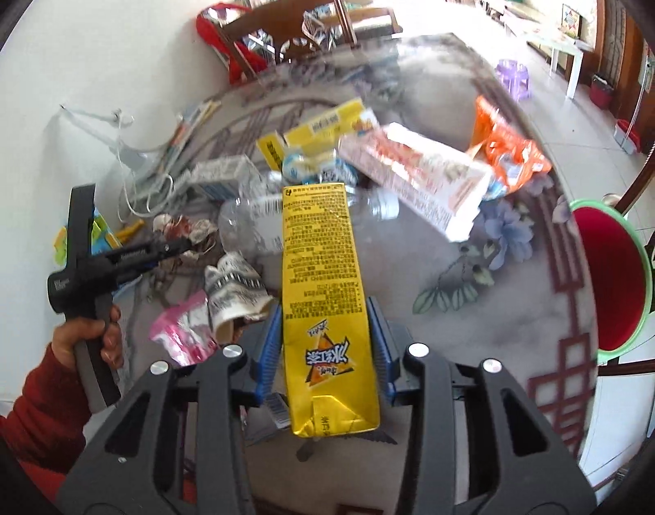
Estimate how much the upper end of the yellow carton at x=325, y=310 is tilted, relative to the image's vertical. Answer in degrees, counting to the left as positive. 5
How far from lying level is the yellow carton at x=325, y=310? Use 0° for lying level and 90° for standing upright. 2 degrees
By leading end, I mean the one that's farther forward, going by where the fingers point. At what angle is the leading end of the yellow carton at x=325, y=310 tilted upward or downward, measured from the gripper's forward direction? Upward by 44 degrees
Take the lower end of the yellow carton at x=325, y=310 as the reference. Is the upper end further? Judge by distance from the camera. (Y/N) Y
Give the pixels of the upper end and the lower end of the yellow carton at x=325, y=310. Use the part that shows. x=314, y=184 and x=336, y=435
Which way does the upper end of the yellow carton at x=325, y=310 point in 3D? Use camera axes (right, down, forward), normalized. [-0.09, -0.88, 0.46]
